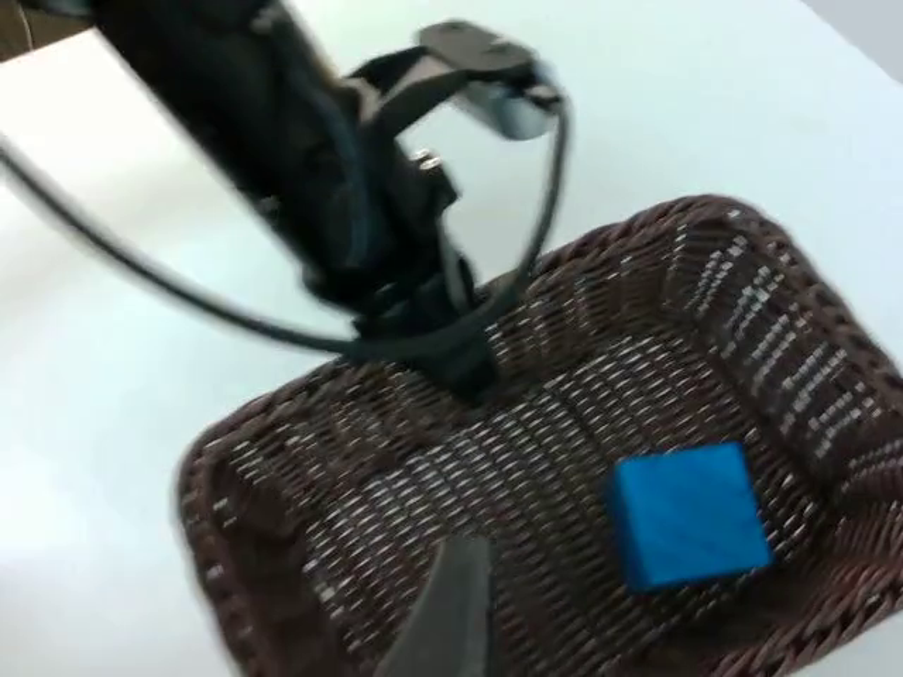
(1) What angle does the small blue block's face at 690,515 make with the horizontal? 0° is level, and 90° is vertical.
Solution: 4°
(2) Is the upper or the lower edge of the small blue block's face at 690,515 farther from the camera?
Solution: Upper
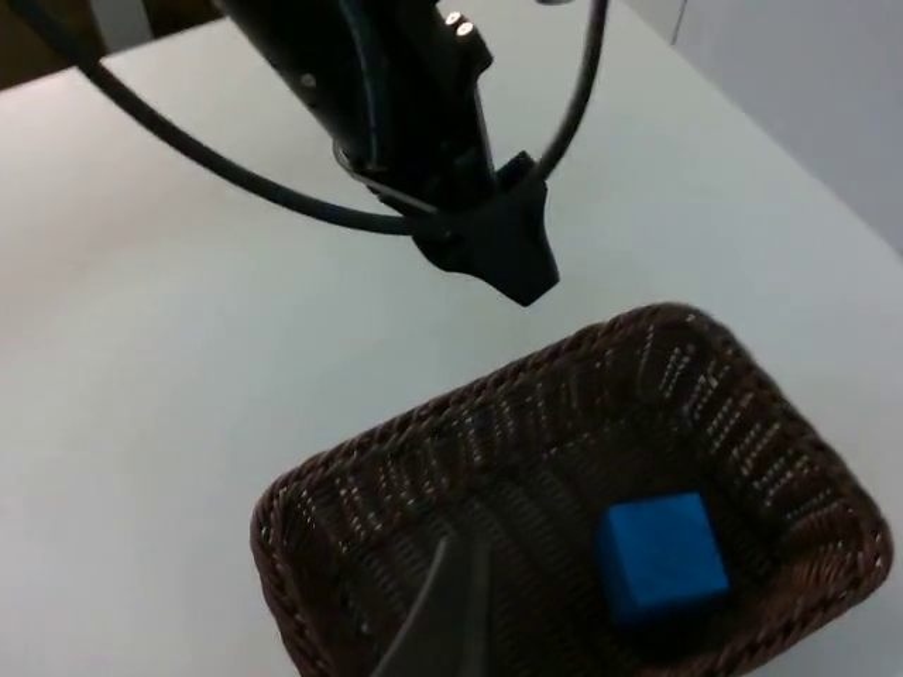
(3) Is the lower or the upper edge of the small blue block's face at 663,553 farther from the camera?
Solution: Upper
